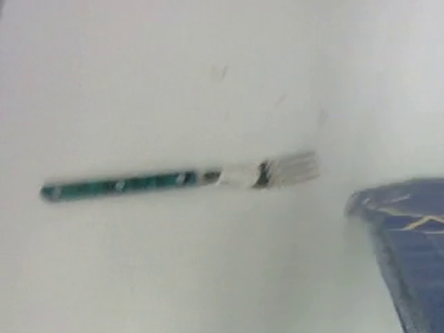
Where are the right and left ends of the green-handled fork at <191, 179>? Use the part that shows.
<318, 169> and <40, 191>
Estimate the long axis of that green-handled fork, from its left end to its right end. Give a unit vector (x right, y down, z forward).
[0.99, -0.13, -0.09]
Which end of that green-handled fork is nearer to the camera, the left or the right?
the right end
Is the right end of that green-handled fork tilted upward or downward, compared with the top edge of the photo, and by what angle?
upward by 5°
